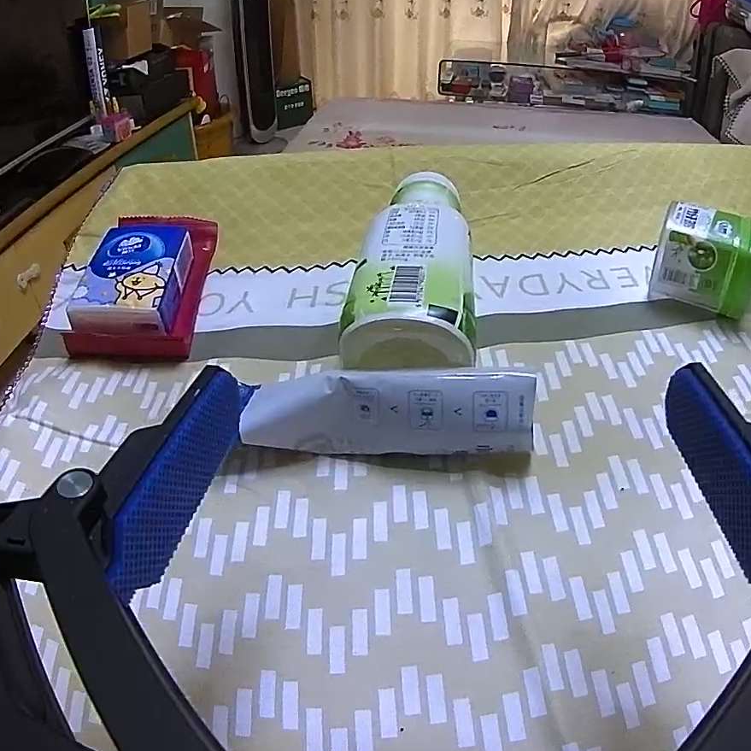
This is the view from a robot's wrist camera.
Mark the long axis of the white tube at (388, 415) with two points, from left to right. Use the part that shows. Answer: (239, 410) and (537, 410)
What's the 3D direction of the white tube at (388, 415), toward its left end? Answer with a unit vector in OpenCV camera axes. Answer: [-0.99, 0.01, 0.16]
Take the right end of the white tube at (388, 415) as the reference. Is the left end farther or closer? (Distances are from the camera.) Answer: farther
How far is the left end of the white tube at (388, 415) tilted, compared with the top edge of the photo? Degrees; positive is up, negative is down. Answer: 0
